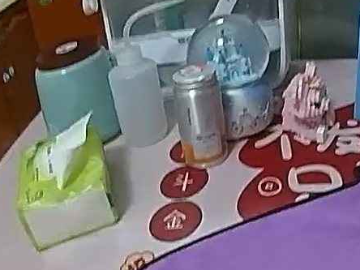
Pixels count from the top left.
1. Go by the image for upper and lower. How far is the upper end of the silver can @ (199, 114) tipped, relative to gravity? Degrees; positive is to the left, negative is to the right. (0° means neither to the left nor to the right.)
0
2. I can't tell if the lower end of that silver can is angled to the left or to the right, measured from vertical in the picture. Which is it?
to the right
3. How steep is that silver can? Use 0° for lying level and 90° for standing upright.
82°
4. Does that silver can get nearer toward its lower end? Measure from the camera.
no
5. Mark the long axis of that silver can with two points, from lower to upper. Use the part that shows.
(207, 164) and (192, 63)
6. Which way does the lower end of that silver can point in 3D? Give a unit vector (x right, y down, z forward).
x=0.19, y=0.91, z=0.37
